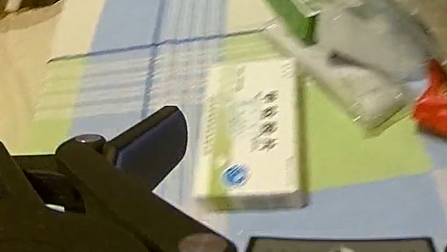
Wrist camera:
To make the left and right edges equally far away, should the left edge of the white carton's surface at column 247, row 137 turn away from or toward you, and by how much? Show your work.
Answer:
Normal (right, down, forward): x=-0.29, y=-0.55, z=-0.78
Result: Turn it 17° toward me.
